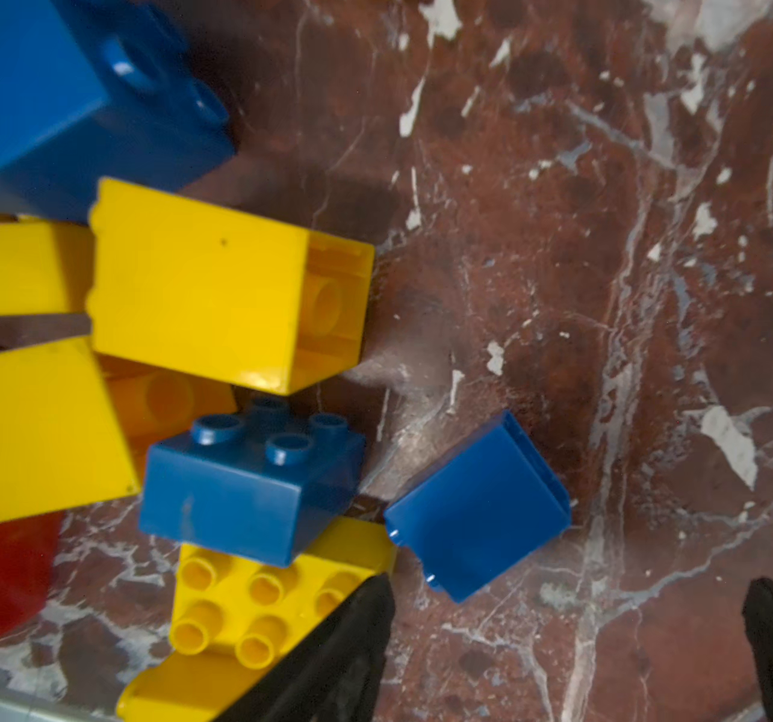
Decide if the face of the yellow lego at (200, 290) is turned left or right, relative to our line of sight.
left

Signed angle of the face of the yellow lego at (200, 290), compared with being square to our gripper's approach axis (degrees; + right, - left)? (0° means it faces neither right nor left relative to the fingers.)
1

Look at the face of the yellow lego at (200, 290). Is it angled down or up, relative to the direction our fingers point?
up

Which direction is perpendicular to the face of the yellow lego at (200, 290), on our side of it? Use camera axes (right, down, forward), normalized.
(-0.36, 0.14, -0.92)

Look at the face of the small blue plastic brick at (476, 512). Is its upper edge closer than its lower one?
yes

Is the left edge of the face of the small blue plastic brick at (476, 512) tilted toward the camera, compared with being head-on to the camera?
no

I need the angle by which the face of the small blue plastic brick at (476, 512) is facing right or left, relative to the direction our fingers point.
1 deg right

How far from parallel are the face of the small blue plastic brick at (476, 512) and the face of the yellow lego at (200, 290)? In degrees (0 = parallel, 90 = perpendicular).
3 deg

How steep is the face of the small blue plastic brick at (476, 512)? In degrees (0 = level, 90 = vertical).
1 deg

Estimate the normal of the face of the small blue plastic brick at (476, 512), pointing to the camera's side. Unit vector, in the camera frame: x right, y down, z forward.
(-0.36, 0.19, -0.91)

